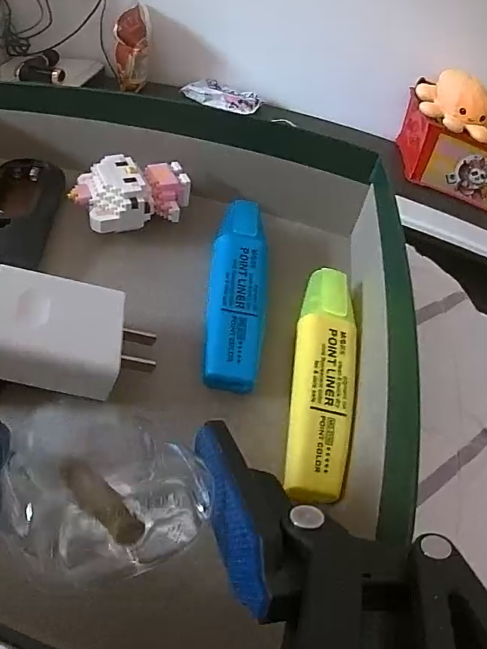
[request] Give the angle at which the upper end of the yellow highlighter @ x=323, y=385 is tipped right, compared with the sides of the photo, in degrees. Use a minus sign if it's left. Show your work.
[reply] Ends: upper x=327, y=268; lower x=309, y=502
Result: 4
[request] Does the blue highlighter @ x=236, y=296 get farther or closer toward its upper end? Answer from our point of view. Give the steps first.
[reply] Ends: upper x=241, y=200; lower x=227, y=391
Axis, lower to upper (right, down, forward): [0.06, -0.81, 0.58]
Result: farther
